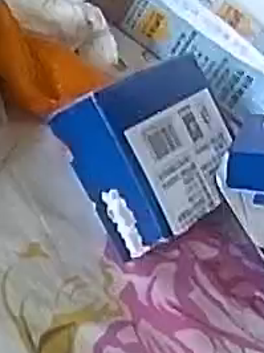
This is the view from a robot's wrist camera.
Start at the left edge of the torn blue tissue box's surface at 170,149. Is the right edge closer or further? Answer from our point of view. further
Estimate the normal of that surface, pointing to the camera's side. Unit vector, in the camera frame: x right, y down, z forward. [0.76, -0.35, -0.55]
